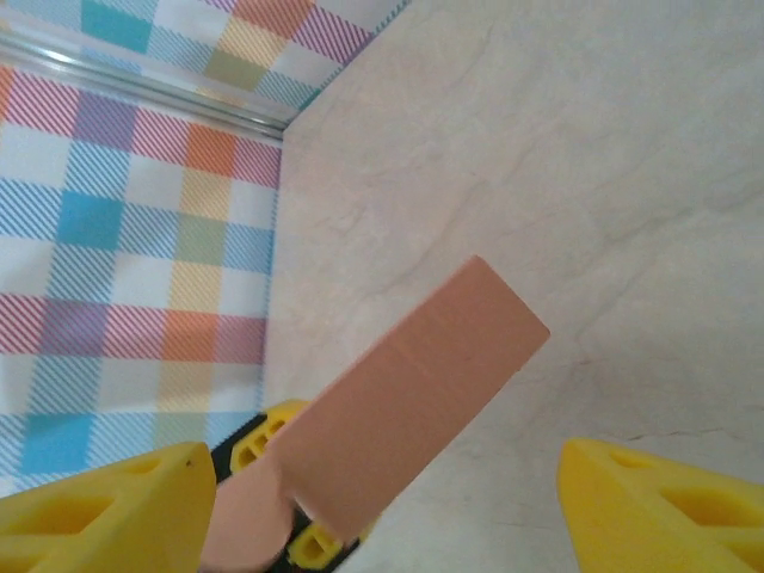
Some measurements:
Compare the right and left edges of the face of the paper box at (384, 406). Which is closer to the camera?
the left edge
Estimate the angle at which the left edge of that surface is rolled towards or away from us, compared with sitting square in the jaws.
11 deg towards us
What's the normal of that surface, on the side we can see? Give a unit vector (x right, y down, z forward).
[0.20, -0.17, -0.97]
